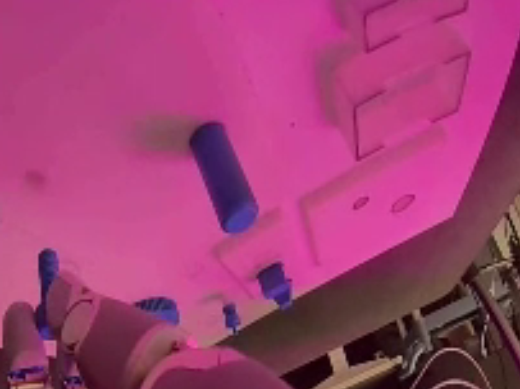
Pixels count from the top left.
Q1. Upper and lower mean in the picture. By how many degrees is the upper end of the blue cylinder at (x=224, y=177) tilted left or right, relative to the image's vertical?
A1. 23° left

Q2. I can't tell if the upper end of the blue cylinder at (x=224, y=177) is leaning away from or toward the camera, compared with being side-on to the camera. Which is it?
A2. Away

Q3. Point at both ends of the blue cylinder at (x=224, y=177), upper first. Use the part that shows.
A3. (x=201, y=125) and (x=245, y=229)

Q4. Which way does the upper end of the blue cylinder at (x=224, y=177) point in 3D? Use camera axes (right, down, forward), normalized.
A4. x=-0.39, y=-0.72, z=0.57

